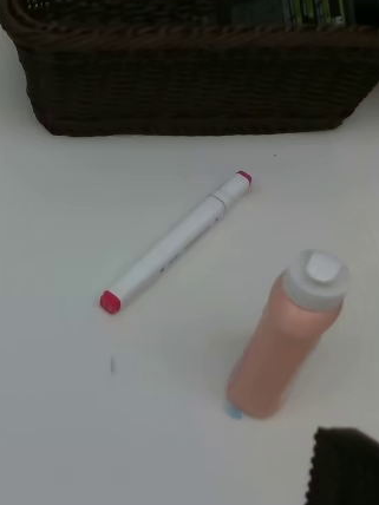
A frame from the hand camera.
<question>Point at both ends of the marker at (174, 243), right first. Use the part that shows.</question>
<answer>(247, 174) and (105, 310)</answer>
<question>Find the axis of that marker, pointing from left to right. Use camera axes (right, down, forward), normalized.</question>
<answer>[0.59, -0.59, 0.55]</answer>
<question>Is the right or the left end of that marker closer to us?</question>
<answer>Left</answer>
